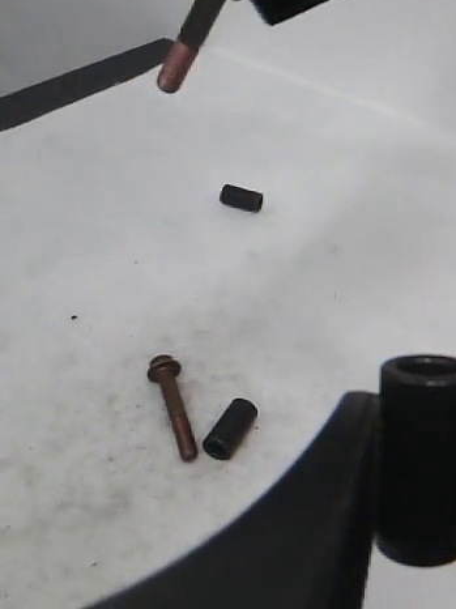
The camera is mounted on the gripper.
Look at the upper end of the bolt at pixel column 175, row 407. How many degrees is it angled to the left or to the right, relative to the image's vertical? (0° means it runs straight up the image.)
17° left
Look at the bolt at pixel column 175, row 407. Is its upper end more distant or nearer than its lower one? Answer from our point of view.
More distant
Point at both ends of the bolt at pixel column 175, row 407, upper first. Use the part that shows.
column 159, row 355 and column 191, row 460
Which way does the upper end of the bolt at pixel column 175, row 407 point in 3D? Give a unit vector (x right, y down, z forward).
[-0.28, -0.67, 0.69]
